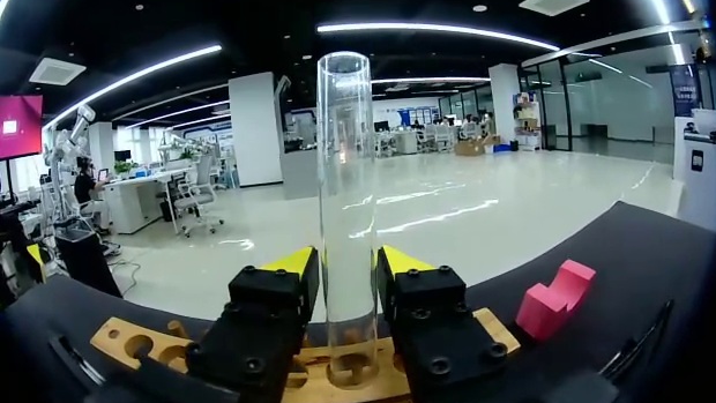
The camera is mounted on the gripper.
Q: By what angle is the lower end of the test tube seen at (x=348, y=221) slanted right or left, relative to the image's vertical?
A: 0°
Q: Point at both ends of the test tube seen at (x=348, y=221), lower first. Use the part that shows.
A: (x=350, y=386) and (x=348, y=52)
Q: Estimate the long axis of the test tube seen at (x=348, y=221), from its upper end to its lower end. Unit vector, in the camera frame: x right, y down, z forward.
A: (0.01, 1.00, 0.02)
